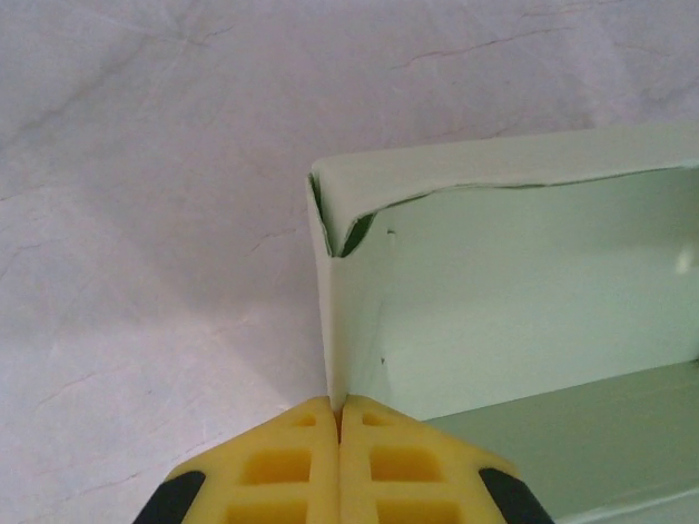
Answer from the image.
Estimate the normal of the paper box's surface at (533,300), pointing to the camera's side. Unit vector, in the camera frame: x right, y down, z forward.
(0.24, 0.23, -0.94)
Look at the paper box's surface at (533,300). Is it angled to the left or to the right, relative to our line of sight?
right
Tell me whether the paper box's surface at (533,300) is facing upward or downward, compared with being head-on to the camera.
down
